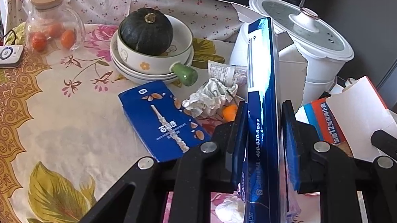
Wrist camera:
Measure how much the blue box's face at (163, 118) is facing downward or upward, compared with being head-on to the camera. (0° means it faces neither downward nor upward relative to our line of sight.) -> 34 degrees upward
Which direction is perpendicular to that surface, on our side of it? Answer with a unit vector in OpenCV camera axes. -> (0.14, -0.59, -0.80)
